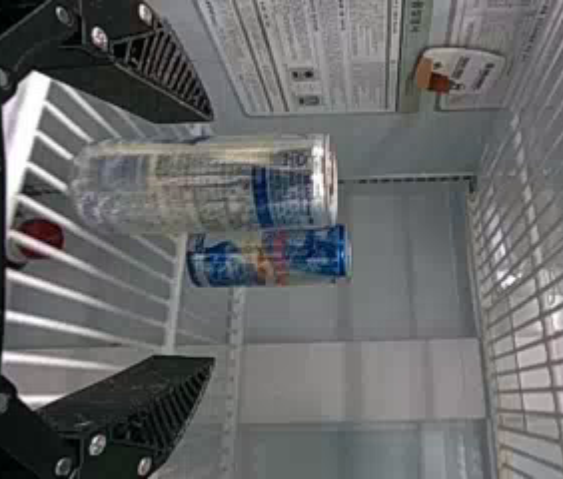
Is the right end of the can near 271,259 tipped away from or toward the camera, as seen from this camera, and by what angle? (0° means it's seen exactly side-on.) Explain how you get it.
Ends: right 350,253; left 186,264
Axis, left to right (right, down, forward): (0.98, -0.07, -0.19)
Result: 13° toward the camera
